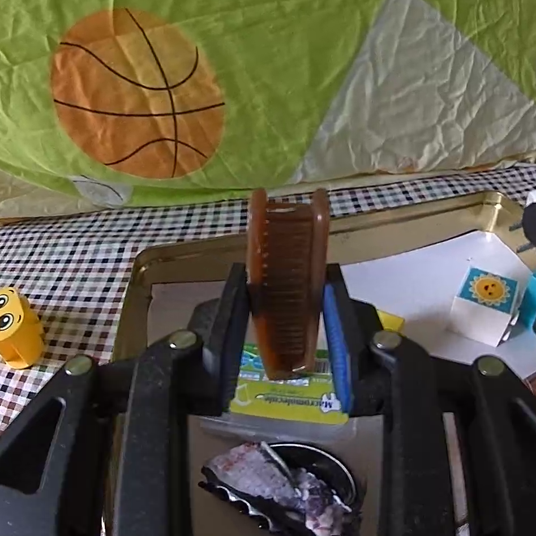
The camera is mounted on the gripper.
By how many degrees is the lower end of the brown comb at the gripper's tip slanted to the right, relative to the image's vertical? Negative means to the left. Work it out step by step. Ends: lower (285, 379); upper (290, 188)
Result: -2
